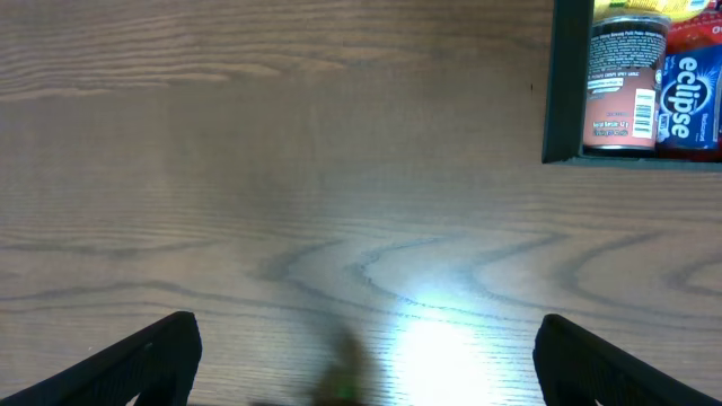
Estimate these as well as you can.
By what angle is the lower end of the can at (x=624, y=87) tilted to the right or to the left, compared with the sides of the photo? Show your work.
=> Ends: lower (x=618, y=153); upper (x=631, y=13)
Result: Left by 5 degrees
